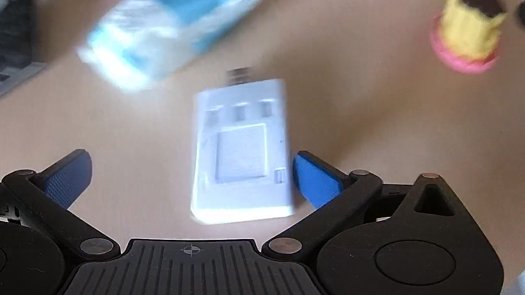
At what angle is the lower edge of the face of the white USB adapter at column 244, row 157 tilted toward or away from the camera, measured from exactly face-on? 23° toward the camera
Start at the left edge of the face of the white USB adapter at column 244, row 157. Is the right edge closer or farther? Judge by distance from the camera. closer
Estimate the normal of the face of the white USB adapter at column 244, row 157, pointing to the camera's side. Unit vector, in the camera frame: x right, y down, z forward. (-0.14, -0.41, -0.90)
